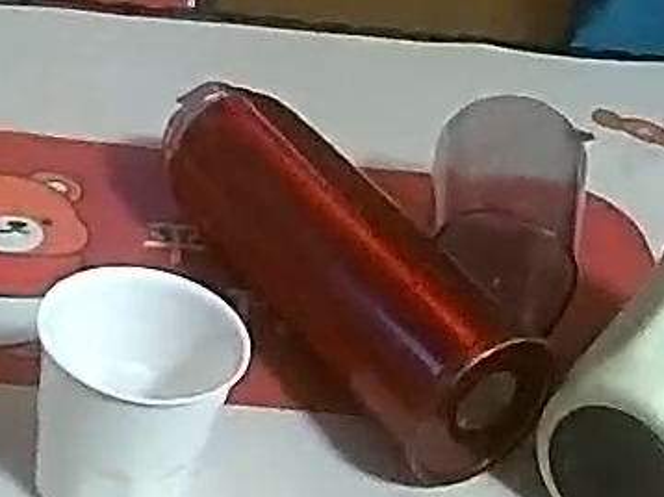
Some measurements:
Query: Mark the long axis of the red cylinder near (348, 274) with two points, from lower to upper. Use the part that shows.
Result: (509, 451) and (183, 100)
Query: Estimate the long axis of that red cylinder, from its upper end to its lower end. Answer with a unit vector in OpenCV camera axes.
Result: (0.53, 0.56, -0.63)
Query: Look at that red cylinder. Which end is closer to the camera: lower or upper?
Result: the lower end
